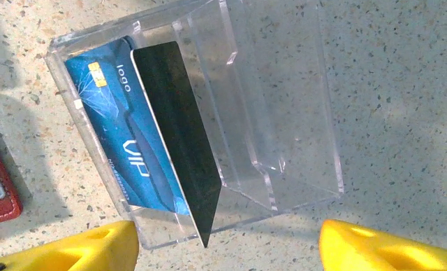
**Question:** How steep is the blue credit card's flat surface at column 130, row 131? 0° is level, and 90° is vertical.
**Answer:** 43 degrees

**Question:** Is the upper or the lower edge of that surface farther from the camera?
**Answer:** the lower edge

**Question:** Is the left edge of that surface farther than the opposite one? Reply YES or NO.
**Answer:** YES

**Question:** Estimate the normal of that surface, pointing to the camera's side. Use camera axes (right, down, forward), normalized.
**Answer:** x=-0.46, y=0.42, z=-0.78

